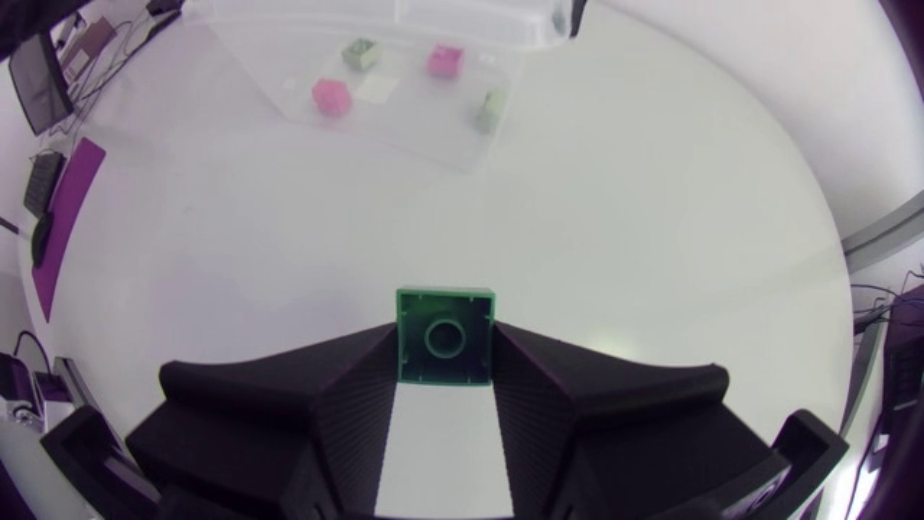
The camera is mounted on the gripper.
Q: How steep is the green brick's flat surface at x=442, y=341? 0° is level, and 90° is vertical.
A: 16 degrees
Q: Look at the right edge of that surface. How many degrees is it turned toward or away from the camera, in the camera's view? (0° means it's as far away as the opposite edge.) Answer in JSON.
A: {"direction": "toward", "degrees": 3}
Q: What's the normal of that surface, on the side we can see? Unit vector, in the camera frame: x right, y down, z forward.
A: [0.00, 0.00, -1.00]
